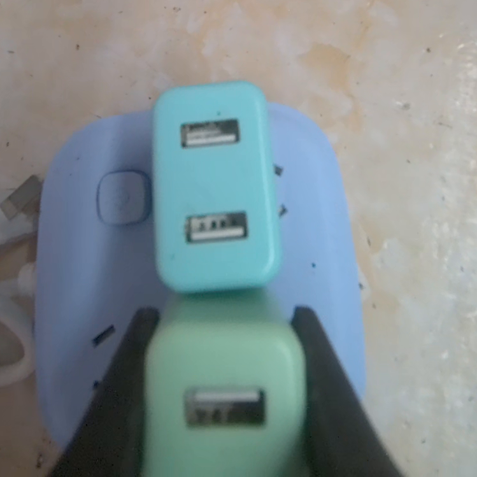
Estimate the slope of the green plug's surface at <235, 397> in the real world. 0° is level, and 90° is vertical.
7 degrees
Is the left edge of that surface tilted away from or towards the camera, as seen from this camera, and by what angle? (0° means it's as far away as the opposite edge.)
Towards the camera by 1 degree
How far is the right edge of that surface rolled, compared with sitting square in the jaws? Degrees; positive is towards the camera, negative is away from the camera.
1
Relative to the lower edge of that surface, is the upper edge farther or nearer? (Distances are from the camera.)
Nearer
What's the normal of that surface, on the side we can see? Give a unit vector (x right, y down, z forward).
x=0.03, y=0.15, z=-0.99
